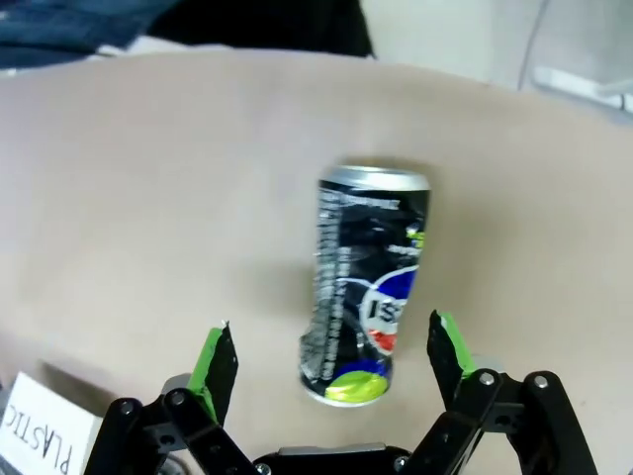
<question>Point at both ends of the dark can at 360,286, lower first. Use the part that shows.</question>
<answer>336,405 and 381,166</answer>
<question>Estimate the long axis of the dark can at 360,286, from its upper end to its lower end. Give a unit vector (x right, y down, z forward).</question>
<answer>x=-0.14, y=0.96, z=0.23</answer>
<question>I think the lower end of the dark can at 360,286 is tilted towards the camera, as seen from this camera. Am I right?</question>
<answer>No</answer>
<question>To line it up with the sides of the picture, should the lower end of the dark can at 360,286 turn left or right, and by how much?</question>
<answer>Turn it right by 11°</answer>
